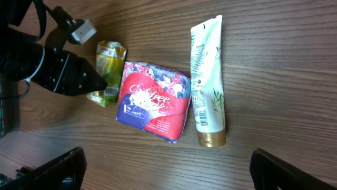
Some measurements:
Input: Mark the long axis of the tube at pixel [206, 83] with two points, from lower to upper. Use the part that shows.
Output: [210, 147] and [203, 17]
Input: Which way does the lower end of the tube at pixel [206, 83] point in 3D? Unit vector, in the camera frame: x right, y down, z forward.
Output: [0.06, 1.00, 0.01]
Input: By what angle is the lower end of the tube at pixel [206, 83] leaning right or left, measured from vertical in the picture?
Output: right by 3°
